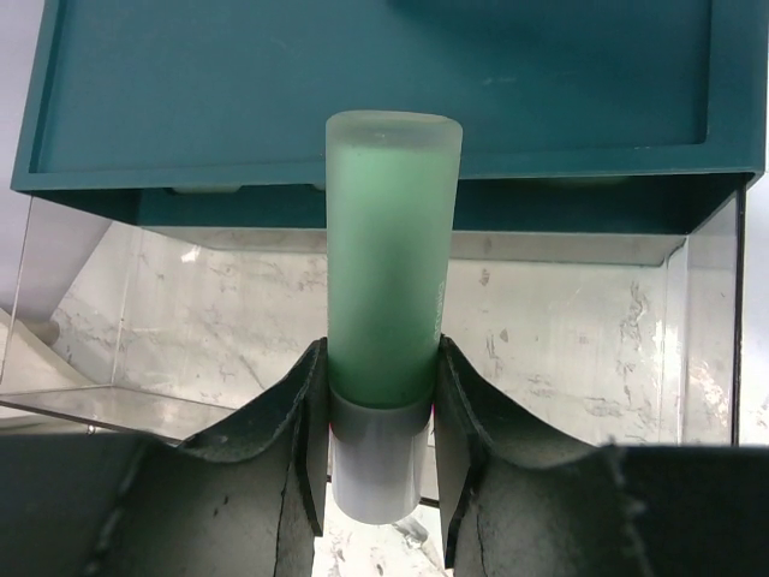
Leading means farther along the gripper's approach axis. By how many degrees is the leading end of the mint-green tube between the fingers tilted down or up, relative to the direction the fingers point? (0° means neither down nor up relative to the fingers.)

Up by 66°

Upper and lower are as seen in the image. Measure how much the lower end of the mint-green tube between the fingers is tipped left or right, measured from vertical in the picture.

Left by 6°

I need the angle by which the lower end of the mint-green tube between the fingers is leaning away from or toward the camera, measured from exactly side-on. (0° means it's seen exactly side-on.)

Away by 25°

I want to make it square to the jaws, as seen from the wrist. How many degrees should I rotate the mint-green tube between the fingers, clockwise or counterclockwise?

Turn it counterclockwise by 6°

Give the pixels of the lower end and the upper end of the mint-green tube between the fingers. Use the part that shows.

<373, 408> and <401, 112>

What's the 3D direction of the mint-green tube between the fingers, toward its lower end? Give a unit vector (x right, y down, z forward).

x=-0.09, y=0.89, z=0.44

